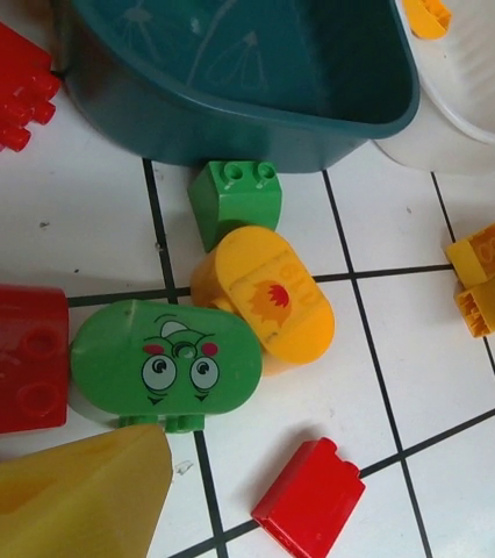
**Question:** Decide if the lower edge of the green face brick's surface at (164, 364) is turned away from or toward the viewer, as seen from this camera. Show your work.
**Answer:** Normal (right, down, forward): x=0.39, y=-0.30, z=-0.87
Result: toward

